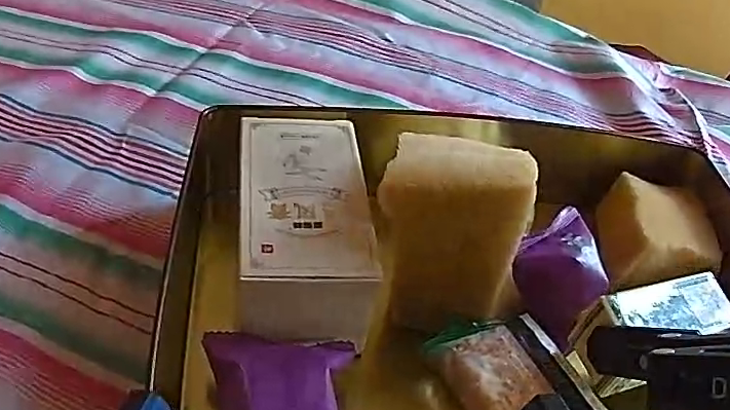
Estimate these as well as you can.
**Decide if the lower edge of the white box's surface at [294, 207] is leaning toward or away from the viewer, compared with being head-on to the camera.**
toward the viewer

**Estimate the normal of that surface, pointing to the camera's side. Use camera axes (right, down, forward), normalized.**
[0.14, -0.73, -0.67]

